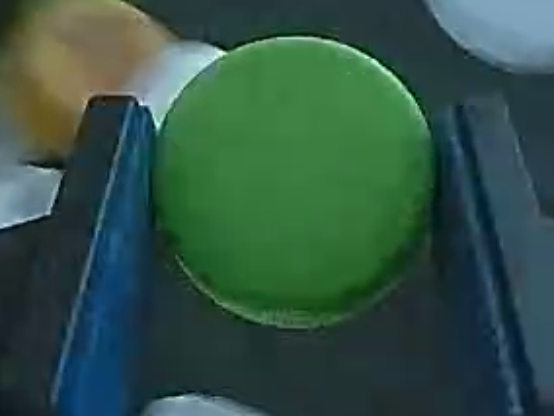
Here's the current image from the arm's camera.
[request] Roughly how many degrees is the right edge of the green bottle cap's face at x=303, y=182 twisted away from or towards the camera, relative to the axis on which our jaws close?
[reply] Towards by 3°.
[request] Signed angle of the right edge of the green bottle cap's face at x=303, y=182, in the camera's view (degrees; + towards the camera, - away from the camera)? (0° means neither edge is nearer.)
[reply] 1
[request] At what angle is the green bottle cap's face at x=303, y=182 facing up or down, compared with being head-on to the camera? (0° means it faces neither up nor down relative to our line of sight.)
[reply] Up by 6°.
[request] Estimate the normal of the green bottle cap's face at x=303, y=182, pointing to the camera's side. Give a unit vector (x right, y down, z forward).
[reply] x=-0.05, y=-0.08, z=-1.00
